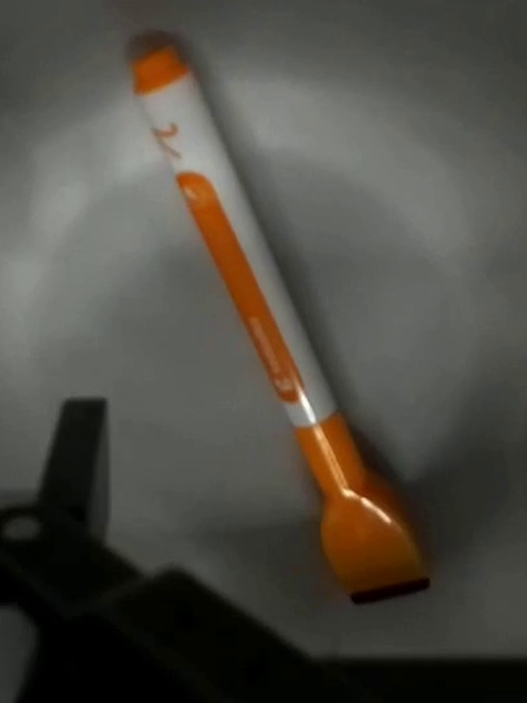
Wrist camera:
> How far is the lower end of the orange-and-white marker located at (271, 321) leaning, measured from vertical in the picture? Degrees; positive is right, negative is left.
24
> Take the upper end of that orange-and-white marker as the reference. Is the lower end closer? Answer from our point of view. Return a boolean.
False
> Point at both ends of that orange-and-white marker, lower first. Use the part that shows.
(394, 598) and (149, 49)
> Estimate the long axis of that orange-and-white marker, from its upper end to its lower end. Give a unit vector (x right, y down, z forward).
x=0.39, y=0.86, z=0.34
